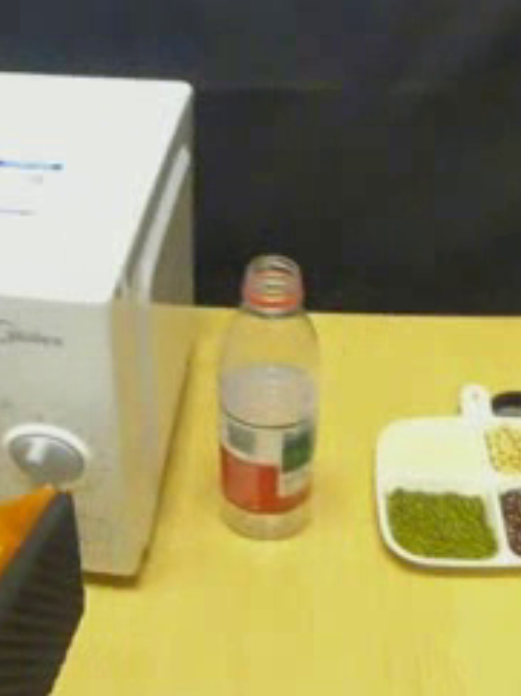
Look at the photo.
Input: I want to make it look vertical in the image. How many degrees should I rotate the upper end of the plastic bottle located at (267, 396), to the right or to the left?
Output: turn it 2° to the left
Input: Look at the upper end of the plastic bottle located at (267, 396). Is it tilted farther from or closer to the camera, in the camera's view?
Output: closer to the camera
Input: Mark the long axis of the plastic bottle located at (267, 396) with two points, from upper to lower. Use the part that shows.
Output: (272, 257) and (263, 535)
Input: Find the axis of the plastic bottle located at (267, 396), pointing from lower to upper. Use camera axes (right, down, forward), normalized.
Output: (0.02, -0.88, -0.48)
